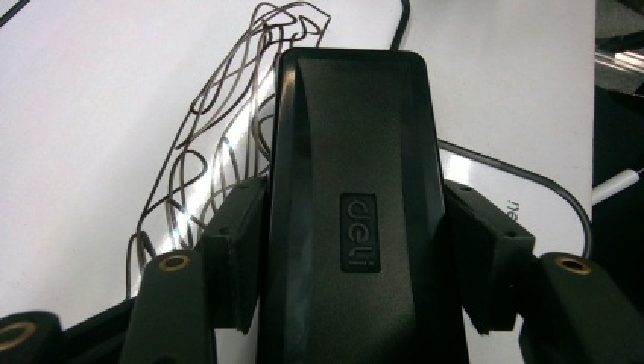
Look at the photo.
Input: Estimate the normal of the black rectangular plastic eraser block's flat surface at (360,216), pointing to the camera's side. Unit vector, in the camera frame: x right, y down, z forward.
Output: x=0.05, y=-0.37, z=-0.93
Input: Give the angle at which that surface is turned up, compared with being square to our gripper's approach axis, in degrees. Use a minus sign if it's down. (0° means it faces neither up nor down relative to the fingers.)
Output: 40
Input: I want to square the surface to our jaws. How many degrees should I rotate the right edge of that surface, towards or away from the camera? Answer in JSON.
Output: {"turn": "towards", "degrees": 3}
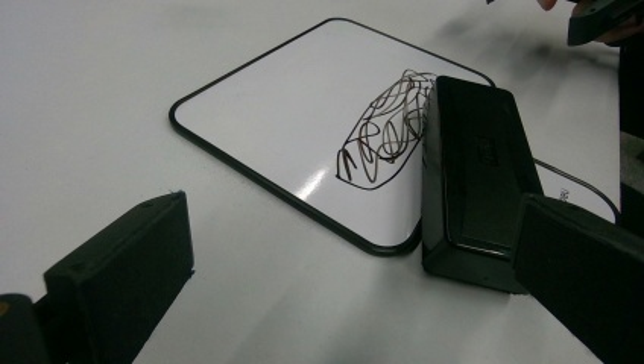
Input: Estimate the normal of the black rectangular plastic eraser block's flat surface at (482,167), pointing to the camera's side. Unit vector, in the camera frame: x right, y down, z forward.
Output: x=0.14, y=-0.63, z=-0.76
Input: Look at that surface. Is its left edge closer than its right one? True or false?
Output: true
